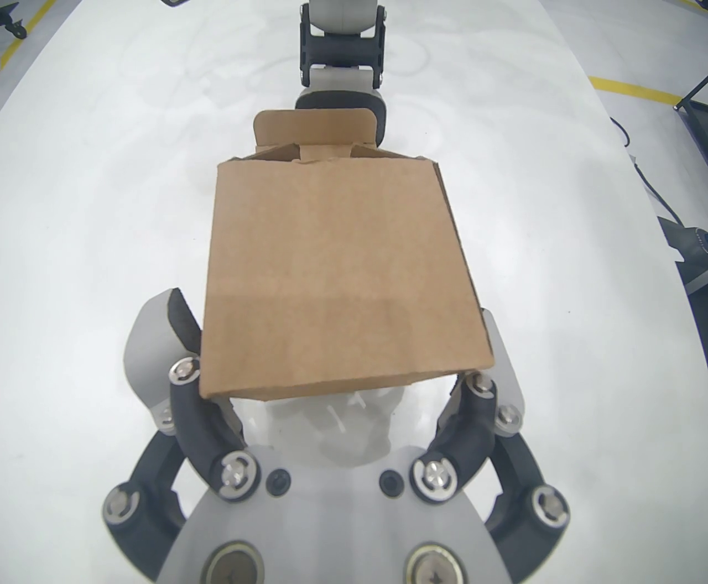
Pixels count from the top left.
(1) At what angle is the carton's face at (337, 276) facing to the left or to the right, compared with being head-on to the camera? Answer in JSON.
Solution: {"direction": "right", "degrees": 4}
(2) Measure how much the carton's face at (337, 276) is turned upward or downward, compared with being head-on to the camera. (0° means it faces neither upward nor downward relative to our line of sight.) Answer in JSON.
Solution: {"direction": "up", "degrees": 27}
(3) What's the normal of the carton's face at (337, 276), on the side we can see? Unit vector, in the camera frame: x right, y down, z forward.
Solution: x=0.11, y=-0.39, z=-0.91
